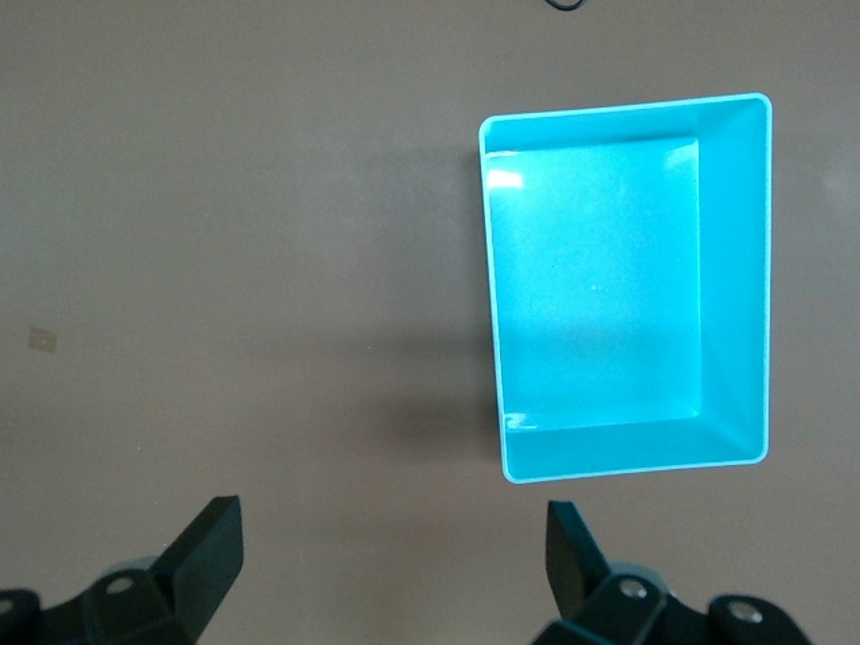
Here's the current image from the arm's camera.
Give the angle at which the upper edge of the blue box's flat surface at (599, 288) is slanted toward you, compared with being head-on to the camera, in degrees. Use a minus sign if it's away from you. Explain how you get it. Normal (right, down, forward): [-0.01, 0.14, -0.99]
Result: 4
